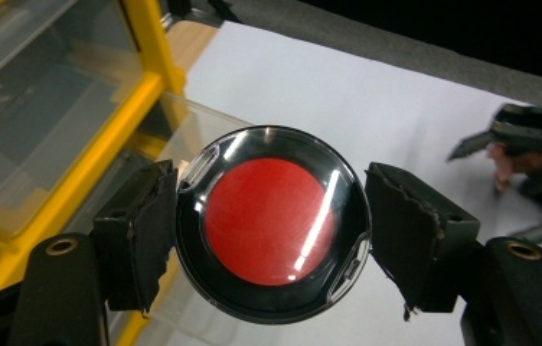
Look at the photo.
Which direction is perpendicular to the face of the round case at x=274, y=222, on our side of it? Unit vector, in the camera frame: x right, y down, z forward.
(0.09, -0.32, -0.94)

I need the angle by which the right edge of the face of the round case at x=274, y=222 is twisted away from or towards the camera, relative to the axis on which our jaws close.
0°

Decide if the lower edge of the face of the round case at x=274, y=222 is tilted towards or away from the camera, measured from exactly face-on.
Towards

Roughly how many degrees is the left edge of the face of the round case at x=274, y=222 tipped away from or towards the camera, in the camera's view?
Towards by 6°

